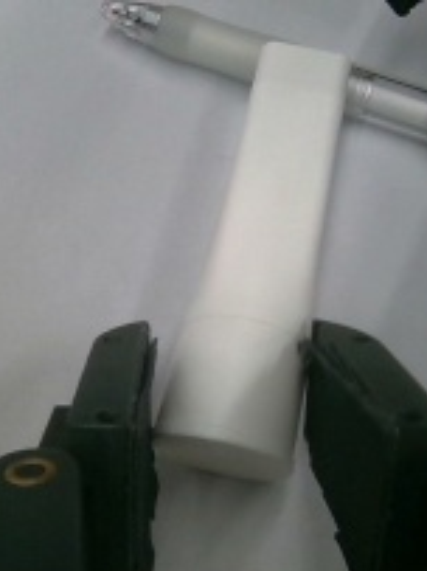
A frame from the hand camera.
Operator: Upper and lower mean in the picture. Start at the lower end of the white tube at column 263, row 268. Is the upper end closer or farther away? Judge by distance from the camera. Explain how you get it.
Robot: Ends: upper column 310, row 47; lower column 219, row 470
Axis, lower to upper (right, down, forward): (0.21, -0.85, 0.48)
Result: farther away
